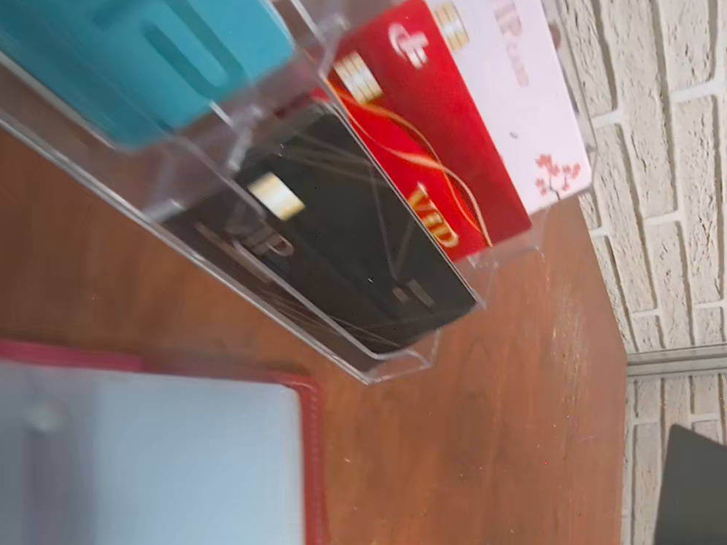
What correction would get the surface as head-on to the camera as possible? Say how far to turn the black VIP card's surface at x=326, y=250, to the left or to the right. Turn it 5 deg left.
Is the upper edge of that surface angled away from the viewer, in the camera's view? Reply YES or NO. NO
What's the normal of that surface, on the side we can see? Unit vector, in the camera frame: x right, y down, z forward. [0.11, 0.67, -0.74]
